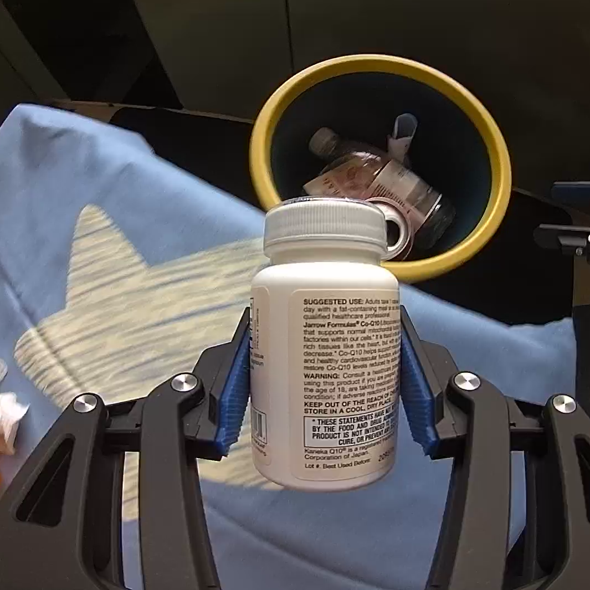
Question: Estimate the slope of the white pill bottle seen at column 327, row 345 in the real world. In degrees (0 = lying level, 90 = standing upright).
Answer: 1°

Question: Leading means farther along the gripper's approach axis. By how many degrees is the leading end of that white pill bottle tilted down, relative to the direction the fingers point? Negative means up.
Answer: -55

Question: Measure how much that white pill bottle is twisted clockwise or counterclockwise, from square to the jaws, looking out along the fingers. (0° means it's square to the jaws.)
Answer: 0°

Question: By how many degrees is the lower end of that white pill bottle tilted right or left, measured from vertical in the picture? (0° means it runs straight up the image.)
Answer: 0°

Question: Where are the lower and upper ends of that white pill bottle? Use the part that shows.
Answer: column 326, row 491 and column 327, row 197

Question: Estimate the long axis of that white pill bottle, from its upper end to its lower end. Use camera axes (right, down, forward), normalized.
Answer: [-0.02, 0.99, -0.16]

